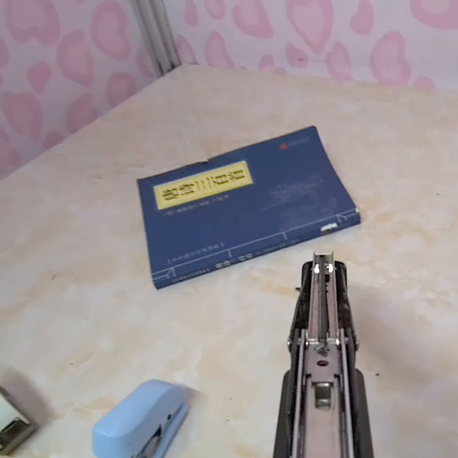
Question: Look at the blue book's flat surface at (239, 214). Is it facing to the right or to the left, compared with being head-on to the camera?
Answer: Left

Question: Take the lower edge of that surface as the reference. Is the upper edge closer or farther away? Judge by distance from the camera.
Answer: Farther away

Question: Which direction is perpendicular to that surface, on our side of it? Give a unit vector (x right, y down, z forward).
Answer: (-0.23, -0.75, -0.62)

